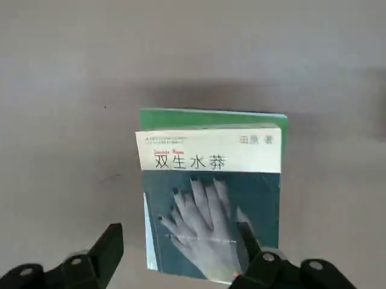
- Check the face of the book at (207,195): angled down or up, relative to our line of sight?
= Down
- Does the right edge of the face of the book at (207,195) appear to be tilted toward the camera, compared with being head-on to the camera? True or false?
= True
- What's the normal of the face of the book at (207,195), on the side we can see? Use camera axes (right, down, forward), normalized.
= [-0.24, 0.29, -0.93]
